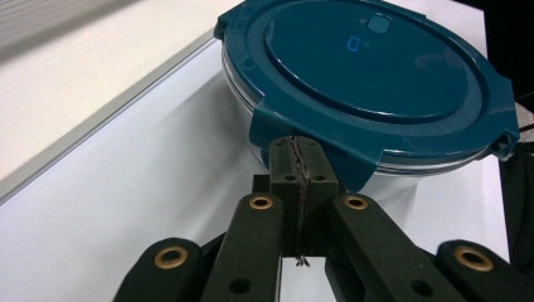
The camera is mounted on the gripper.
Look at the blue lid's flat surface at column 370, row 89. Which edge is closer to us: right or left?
Left.
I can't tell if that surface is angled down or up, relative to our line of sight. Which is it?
Up.
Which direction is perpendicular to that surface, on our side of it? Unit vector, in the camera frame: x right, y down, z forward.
x=0.11, y=-0.57, z=-0.81
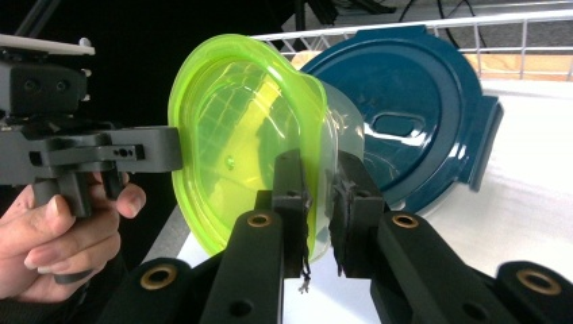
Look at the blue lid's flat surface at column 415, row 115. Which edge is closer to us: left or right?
Right.
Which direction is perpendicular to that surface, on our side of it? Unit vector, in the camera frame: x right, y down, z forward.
x=-0.56, y=-0.39, z=-0.73
